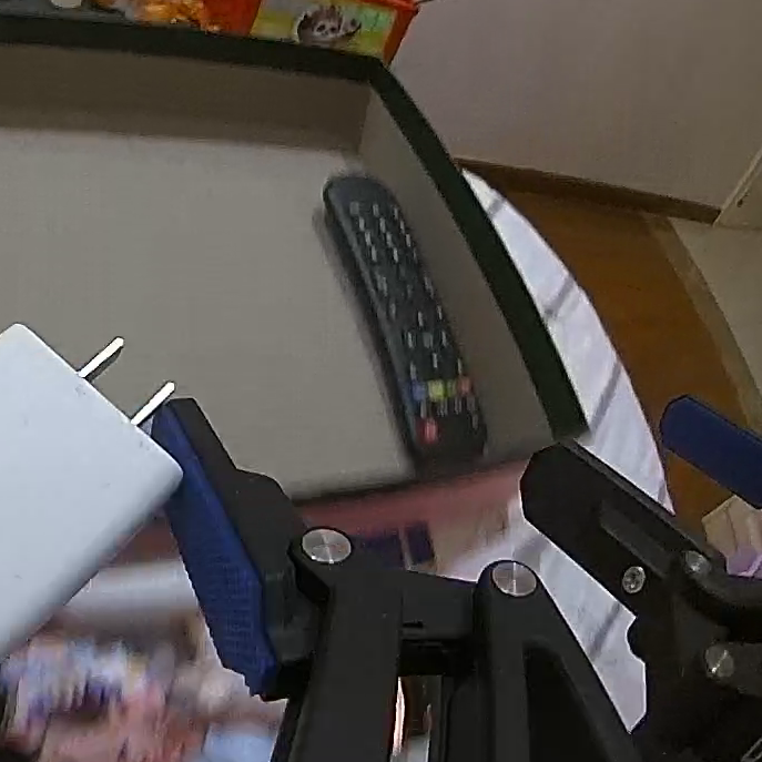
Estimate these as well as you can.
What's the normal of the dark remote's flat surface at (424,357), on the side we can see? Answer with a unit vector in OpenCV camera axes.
x=0.51, y=-0.46, z=-0.73
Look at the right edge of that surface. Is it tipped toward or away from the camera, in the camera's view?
away
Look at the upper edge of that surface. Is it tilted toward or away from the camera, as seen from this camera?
away
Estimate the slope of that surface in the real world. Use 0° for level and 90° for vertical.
3 degrees
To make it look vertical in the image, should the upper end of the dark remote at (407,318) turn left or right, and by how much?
turn it right by 20 degrees
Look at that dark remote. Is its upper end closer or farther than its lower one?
farther
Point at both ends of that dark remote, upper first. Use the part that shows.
(345,171) and (454,469)
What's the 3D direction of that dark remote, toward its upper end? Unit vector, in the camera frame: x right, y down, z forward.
x=-0.31, y=-0.89, z=0.34
